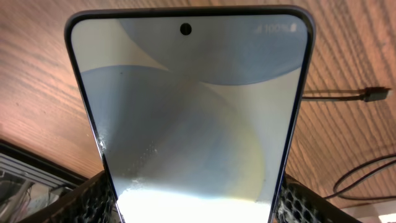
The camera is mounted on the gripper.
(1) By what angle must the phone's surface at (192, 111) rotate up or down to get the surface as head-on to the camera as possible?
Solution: turn it up by 27 degrees
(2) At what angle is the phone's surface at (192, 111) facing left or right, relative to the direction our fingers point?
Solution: left by 3 degrees
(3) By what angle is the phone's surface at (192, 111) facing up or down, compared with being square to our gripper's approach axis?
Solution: 0 degrees
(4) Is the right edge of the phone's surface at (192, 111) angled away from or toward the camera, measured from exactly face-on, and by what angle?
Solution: toward the camera by 5 degrees
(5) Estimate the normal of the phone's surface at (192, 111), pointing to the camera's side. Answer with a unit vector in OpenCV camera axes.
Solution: [-0.06, 0.44, -0.89]
